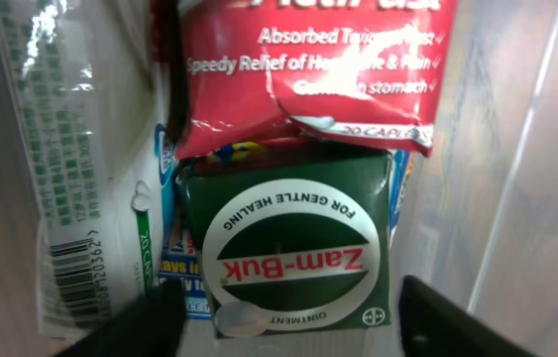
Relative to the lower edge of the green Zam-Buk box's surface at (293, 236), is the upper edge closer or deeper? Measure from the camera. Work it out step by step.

Normal (right, down, forward): [-0.03, 0.33, -0.94]
Result: Closer

